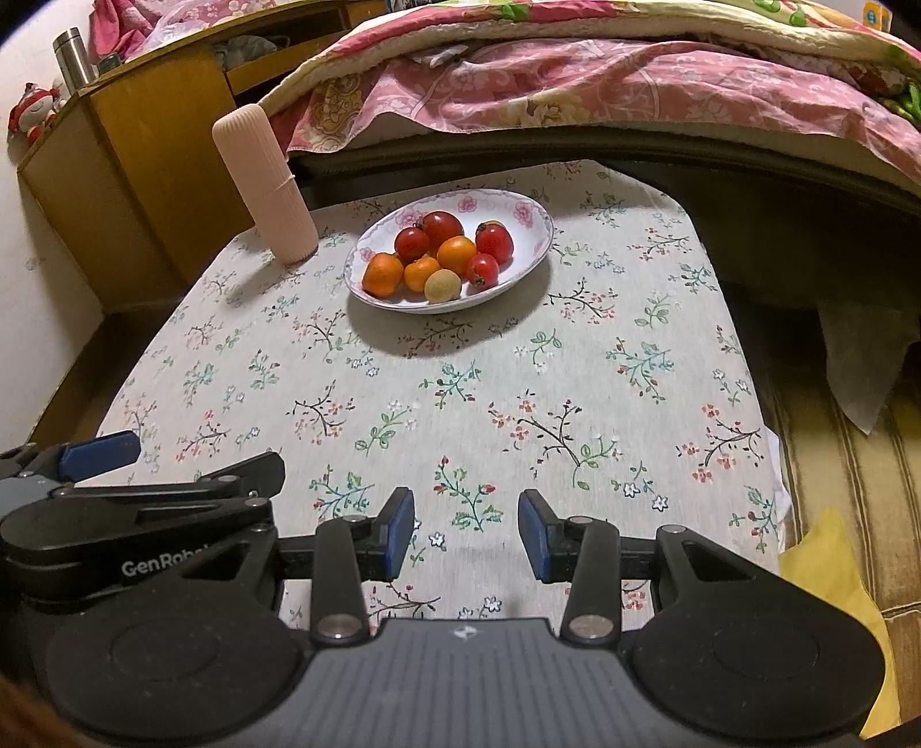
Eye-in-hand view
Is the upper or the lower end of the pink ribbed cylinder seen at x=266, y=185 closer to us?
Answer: The upper end
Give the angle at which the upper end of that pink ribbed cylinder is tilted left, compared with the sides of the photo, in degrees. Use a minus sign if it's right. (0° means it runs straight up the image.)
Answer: 25
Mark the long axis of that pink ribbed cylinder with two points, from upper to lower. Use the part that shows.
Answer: x=233, y=111 and x=303, y=259
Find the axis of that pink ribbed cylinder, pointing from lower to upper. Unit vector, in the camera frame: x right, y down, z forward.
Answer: x=-0.18, y=-0.61, z=-0.77
